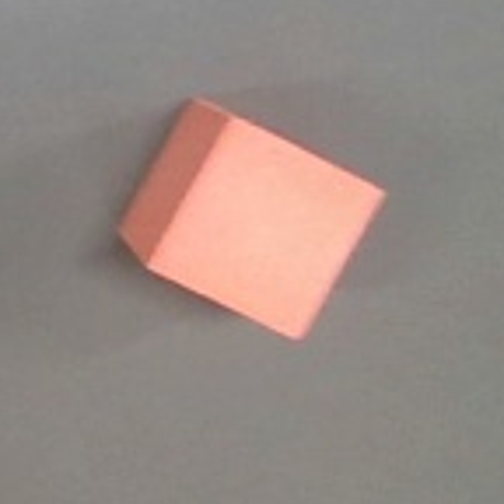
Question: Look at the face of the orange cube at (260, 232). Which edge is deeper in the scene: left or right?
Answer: right

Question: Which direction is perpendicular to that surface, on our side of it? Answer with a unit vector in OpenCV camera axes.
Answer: (0.22, 0.20, -0.95)

